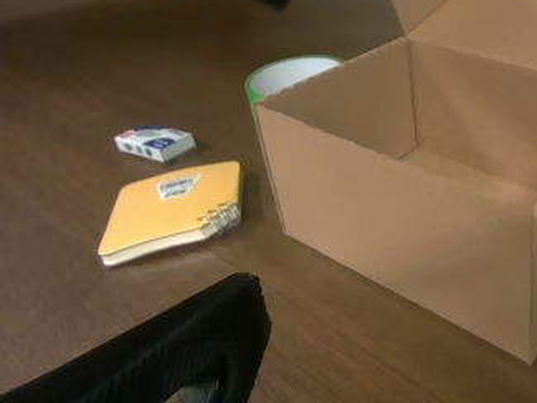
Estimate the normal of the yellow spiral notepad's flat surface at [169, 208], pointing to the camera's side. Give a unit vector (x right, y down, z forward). [-0.26, -0.78, -0.57]
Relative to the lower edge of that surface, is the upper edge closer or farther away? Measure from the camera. farther away
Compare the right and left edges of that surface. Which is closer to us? right
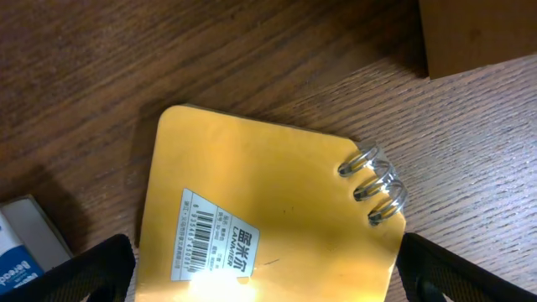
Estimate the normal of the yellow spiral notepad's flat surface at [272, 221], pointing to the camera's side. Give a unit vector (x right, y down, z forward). [-0.06, 0.08, -1.00]
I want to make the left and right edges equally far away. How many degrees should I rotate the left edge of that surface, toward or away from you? turn it 3° toward me
